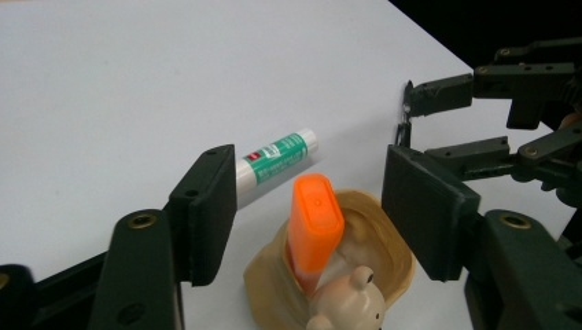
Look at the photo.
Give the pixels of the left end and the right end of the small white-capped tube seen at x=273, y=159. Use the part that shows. x=231, y=183 and x=315, y=135
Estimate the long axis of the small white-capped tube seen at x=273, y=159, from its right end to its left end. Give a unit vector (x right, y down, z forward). [-0.72, 0.45, -0.53]
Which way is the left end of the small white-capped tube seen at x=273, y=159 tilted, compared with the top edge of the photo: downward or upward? down
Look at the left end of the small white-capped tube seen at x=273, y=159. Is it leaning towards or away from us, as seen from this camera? towards
